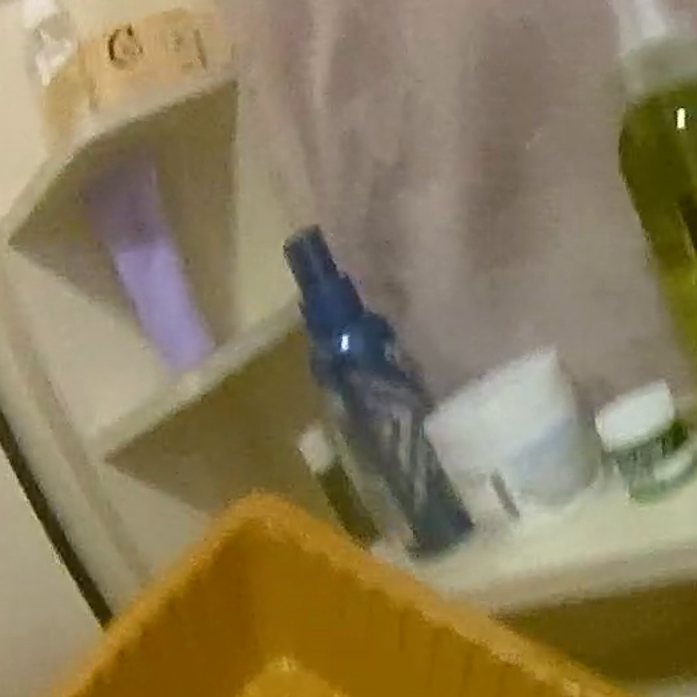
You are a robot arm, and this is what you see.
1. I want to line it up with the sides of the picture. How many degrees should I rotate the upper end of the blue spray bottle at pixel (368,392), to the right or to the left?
turn it to the right by 25 degrees
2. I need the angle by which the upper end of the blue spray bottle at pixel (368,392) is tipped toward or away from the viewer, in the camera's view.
away from the viewer by 1 degree
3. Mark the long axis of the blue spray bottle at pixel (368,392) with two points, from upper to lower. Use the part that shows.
(300,232) and (447,549)
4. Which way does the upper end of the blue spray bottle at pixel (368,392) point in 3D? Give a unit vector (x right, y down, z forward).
[-0.45, -0.89, 0.06]
